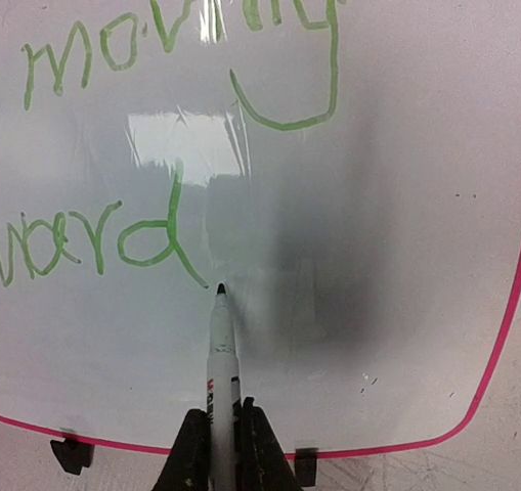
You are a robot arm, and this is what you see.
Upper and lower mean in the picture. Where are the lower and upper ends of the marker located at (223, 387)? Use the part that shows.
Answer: (226, 490) and (220, 283)
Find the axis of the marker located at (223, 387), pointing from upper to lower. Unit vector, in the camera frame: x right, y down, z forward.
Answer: (0.12, 0.47, -0.87)
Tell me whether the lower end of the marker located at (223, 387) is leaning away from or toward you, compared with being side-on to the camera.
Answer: toward me
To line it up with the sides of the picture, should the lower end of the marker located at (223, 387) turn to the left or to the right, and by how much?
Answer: turn it 2° to the left
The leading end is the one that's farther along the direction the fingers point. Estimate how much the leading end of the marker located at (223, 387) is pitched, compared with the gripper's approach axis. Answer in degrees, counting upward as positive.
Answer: 2
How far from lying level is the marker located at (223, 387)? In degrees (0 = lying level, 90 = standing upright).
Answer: 30°
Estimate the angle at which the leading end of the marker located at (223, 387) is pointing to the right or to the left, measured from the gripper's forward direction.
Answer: 1° to the left
